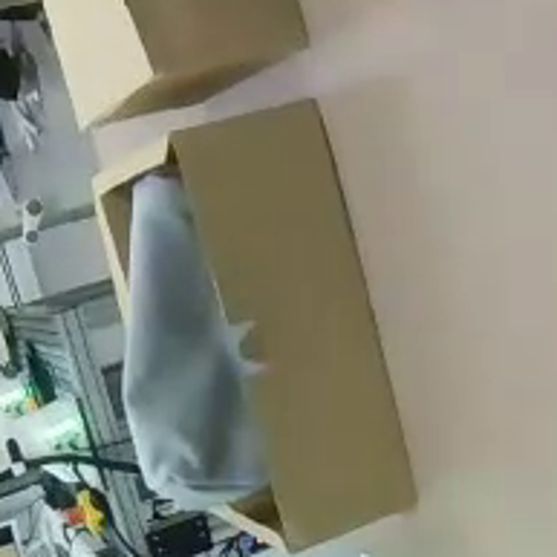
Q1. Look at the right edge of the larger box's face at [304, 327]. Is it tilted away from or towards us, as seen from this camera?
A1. away

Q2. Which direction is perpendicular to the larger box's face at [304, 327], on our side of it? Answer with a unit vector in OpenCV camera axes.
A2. [0.37, -0.03, -0.93]

